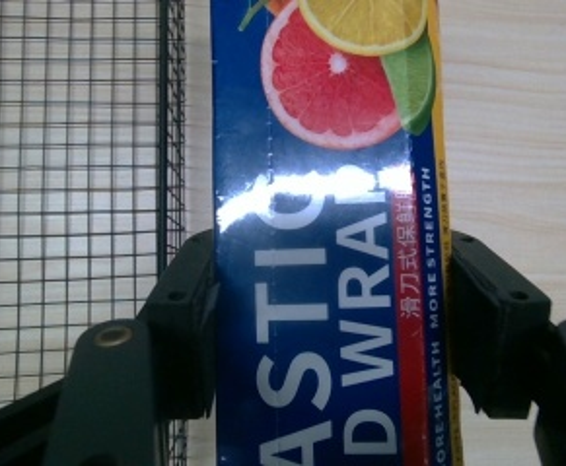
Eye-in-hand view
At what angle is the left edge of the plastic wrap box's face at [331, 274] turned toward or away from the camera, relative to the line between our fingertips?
0°
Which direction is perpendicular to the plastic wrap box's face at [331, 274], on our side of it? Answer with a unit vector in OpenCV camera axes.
x=-0.01, y=-0.12, z=-0.99
